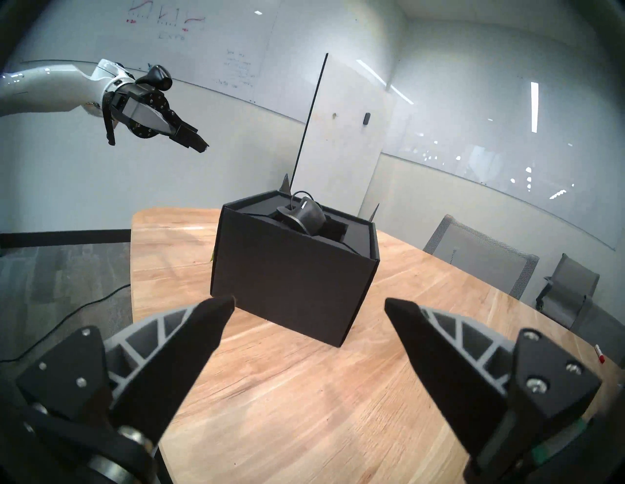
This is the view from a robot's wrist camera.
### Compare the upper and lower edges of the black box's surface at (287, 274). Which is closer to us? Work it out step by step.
Normal (right, down, forward): x=-0.21, y=0.36, z=-0.91
Result: Upper

